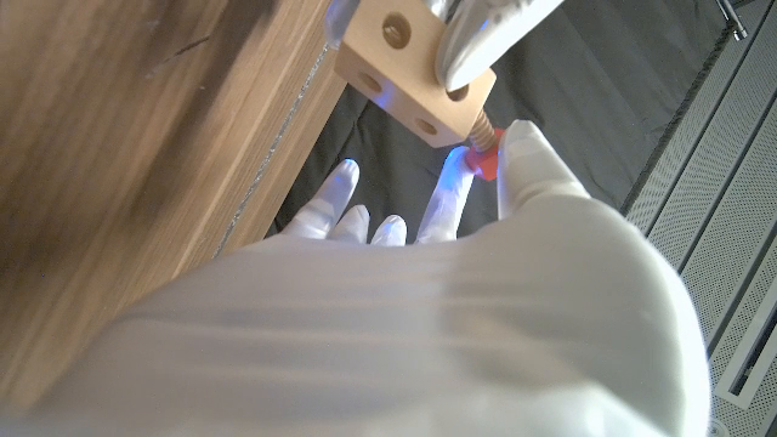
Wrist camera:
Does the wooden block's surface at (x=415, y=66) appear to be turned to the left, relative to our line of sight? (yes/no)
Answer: no
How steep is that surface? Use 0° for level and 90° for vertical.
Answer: 87°
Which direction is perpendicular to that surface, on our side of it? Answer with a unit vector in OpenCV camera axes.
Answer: (0.22, 0.12, -0.97)
